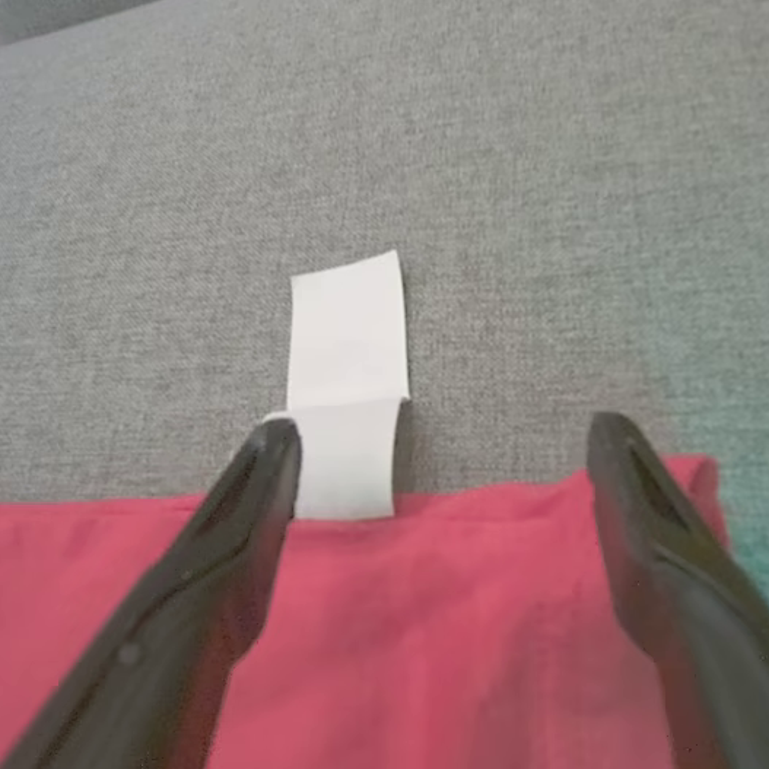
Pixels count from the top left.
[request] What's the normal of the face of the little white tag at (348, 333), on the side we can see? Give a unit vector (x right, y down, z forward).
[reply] [-0.31, -0.41, -0.86]
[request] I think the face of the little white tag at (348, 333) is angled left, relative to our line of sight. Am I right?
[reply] yes
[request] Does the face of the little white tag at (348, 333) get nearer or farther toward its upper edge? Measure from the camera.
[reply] farther
